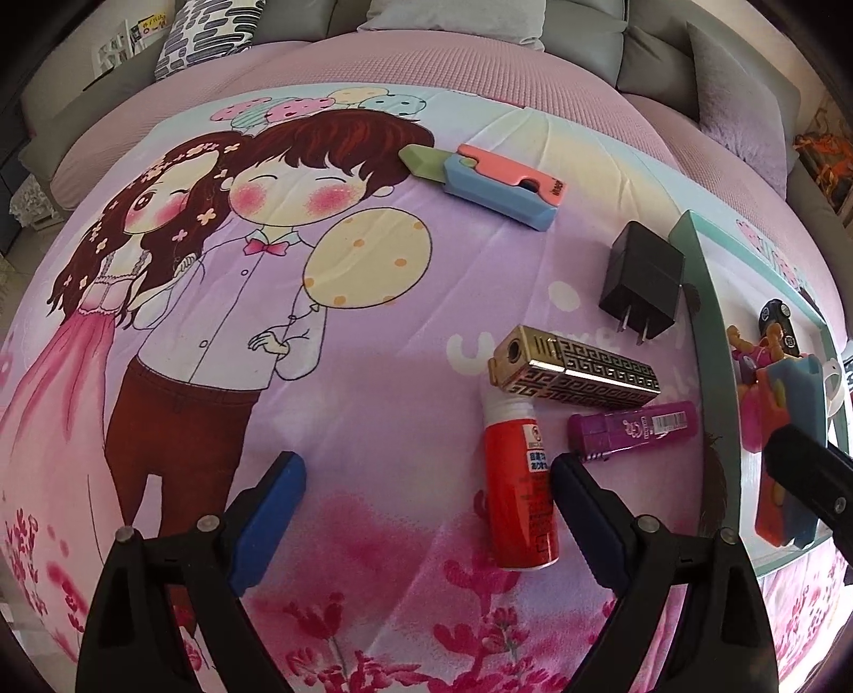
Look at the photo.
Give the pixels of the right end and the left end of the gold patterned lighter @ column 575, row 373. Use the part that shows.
column 659, row 394 and column 490, row 353
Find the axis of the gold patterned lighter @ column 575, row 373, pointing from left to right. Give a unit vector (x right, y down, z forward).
[0.94, 0.20, 0.26]
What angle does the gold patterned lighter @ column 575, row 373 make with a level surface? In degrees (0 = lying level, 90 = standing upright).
14°
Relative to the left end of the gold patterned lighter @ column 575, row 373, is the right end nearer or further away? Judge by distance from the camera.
further away
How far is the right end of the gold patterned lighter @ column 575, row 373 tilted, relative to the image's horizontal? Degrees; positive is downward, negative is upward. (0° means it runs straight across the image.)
14
